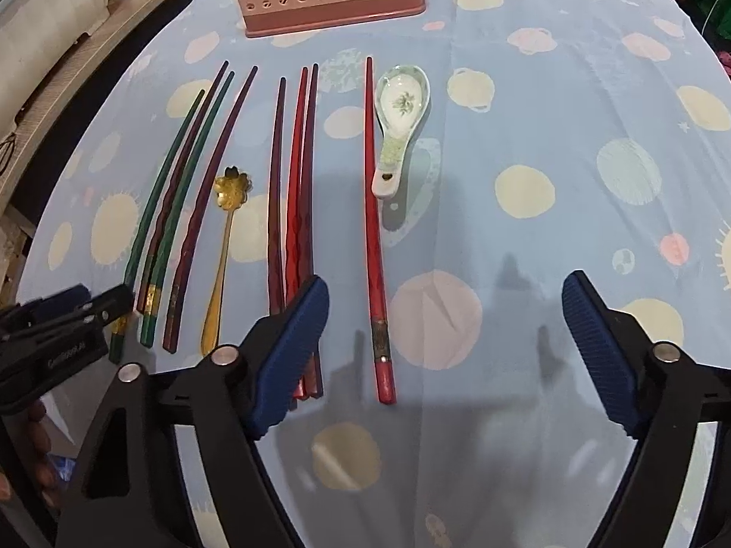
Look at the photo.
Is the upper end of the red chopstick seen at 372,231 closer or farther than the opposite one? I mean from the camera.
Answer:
farther
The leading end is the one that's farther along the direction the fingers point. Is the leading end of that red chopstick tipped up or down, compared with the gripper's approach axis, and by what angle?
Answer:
up by 40 degrees
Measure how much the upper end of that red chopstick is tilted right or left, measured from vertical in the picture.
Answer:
left by 3 degrees
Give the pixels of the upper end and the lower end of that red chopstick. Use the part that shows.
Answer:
369,56 and 387,404
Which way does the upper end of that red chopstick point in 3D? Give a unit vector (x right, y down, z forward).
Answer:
x=-0.04, y=-0.92, z=0.39
